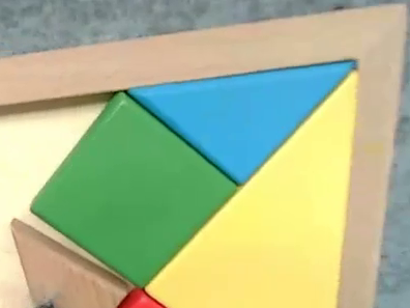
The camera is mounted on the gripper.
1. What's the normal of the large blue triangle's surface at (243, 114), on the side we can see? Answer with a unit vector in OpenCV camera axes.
(0.23, 0.21, -0.95)
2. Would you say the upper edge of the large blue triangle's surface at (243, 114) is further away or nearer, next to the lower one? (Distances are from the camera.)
Nearer.
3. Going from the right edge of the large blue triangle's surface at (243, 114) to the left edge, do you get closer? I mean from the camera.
Yes.
